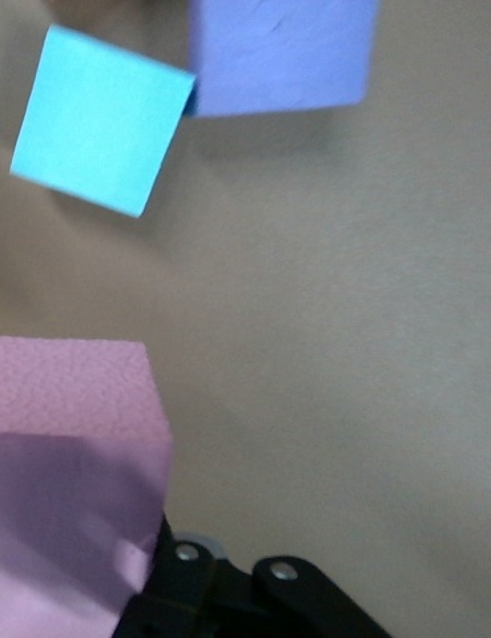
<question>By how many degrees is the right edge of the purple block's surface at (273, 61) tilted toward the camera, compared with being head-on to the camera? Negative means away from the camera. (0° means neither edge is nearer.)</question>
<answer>-13</answer>
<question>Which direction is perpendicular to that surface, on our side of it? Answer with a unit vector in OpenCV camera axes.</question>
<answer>[0.18, 0.35, -0.92]</answer>
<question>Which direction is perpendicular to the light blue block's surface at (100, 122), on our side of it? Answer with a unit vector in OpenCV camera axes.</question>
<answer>[0.17, 0.34, -0.93]</answer>
